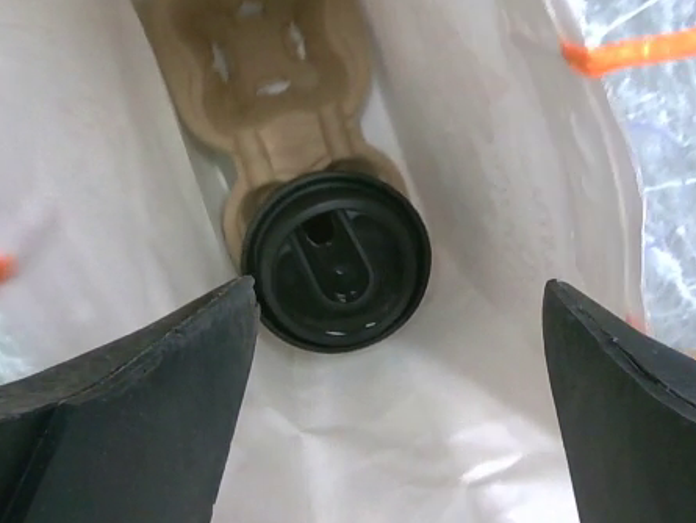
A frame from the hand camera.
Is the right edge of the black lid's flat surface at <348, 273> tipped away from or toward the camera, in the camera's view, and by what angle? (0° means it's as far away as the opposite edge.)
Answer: 2 deg away from the camera
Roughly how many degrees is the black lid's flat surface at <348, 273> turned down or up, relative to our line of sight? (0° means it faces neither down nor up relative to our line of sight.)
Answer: 17 deg down
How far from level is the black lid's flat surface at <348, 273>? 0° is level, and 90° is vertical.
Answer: 14 deg
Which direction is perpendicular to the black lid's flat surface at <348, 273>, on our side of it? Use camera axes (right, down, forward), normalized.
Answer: x=0.03, y=0.28, z=-0.96
